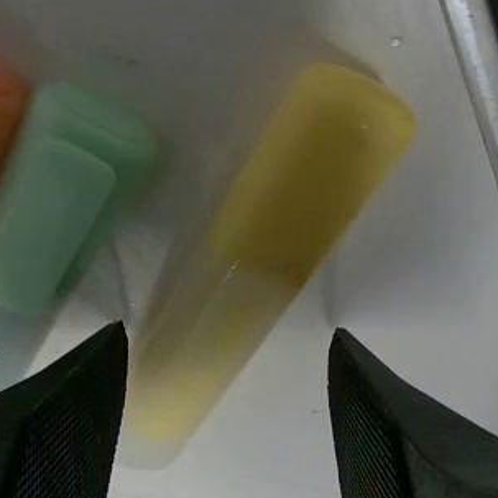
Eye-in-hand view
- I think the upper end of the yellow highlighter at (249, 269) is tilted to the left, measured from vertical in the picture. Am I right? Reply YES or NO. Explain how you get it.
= Ends: upper (373, 79); lower (124, 460)
Result: NO
